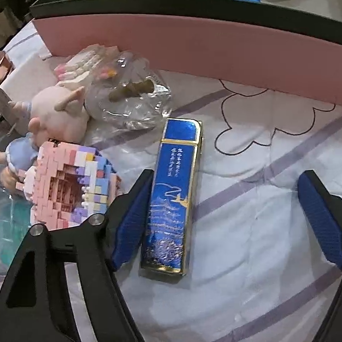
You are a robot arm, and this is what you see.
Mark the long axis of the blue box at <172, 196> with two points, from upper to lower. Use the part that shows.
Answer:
<186, 118> and <161, 273>
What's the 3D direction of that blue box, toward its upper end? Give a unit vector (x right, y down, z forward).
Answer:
(0.18, -0.94, 0.27)
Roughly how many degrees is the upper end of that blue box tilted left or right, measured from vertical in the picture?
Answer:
right by 9°
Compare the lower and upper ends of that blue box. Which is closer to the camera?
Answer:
the lower end
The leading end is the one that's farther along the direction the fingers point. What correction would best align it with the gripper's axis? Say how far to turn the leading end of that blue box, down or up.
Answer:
turn it down by 43°
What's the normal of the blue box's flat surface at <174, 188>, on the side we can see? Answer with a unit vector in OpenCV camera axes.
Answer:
(-0.13, -0.30, -0.94)
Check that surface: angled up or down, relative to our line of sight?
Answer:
up
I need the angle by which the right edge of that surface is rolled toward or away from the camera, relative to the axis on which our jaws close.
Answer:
away from the camera by 5°
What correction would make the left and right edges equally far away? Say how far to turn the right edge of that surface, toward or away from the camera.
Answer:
turn it away from the camera by 7°
